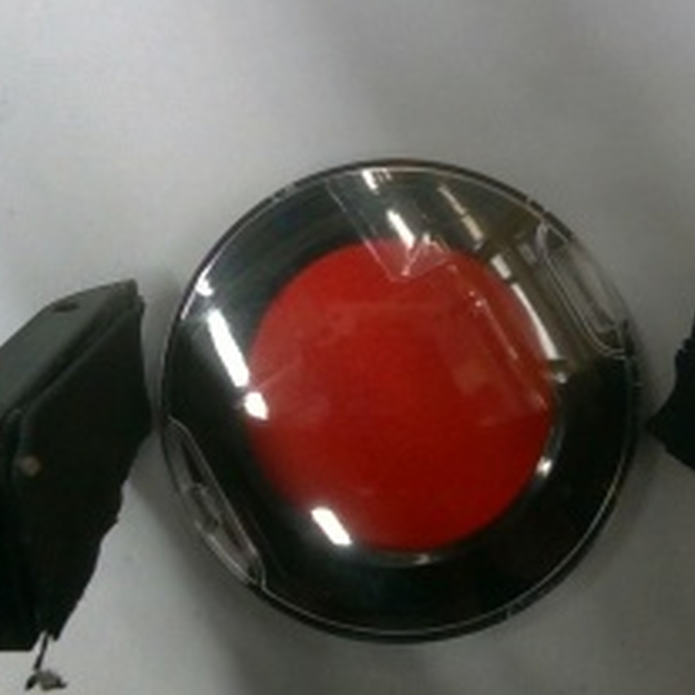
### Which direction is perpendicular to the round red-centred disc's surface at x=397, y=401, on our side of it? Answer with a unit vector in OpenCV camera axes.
x=-0.02, y=0.03, z=-1.00

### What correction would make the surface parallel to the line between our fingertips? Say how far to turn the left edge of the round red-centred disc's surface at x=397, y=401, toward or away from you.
Turn it 3° toward me

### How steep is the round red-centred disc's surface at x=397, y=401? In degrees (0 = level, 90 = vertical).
2°

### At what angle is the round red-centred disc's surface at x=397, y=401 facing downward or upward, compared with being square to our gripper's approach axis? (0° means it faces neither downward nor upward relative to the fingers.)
21° up

